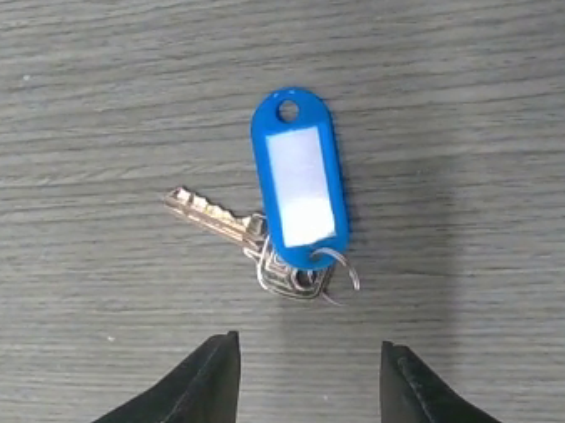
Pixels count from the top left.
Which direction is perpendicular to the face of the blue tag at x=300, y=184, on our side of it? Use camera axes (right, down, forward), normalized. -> x=-0.25, y=0.04, z=-0.97
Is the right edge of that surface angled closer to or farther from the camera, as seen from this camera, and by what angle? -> 13 degrees closer to the camera
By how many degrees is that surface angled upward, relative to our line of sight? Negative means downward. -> 0
